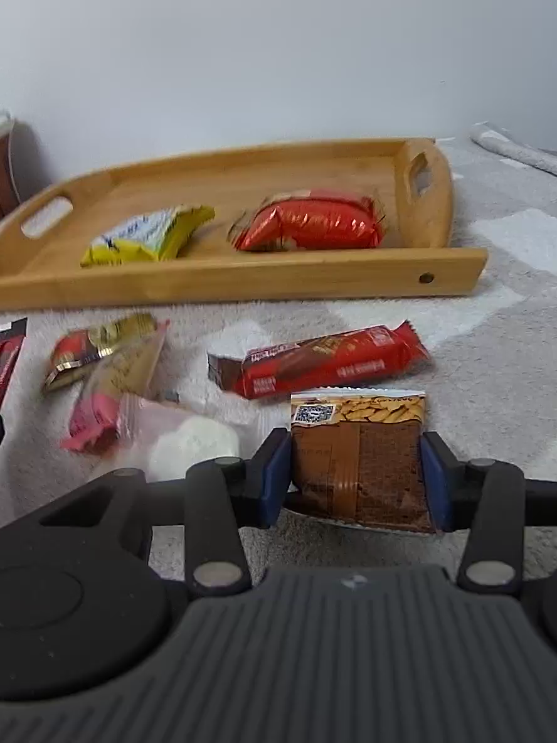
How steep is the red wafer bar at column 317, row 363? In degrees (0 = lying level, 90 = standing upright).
4 degrees
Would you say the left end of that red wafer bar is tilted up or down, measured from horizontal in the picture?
down
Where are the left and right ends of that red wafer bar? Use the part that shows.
column 210, row 382 and column 425, row 343
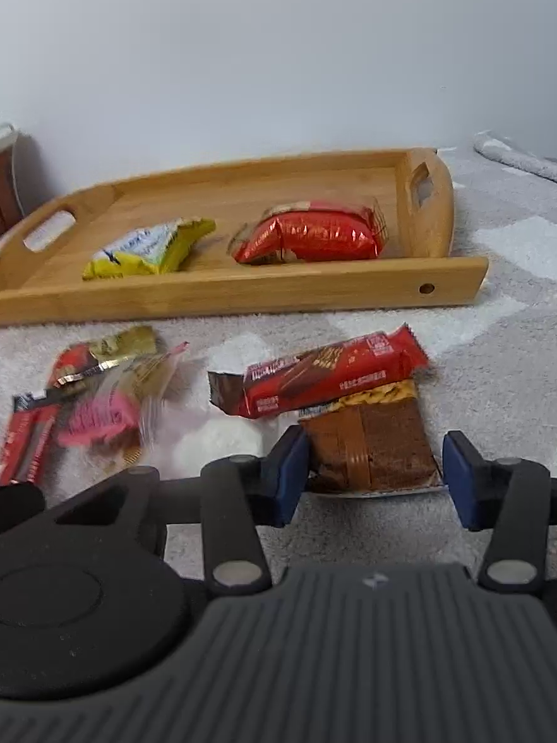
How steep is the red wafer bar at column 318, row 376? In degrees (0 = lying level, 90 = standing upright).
8 degrees
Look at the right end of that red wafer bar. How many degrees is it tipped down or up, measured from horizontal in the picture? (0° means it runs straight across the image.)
16 degrees up
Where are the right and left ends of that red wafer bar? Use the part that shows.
column 424, row 345 and column 212, row 406
